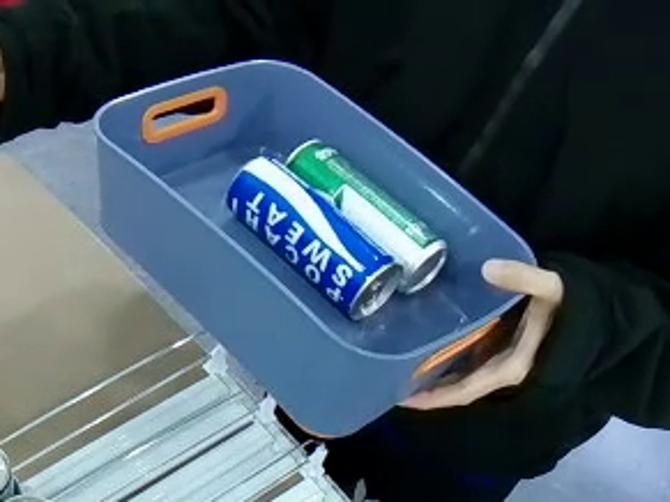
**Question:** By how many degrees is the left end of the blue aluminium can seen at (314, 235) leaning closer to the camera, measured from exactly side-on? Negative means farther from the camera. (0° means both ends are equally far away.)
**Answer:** -23

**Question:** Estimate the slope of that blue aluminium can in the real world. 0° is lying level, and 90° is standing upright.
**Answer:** 2 degrees

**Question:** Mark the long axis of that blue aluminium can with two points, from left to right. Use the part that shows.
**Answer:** (238, 173) and (387, 301)

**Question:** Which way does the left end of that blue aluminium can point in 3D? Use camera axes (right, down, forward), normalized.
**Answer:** (-0.70, -0.62, 0.35)

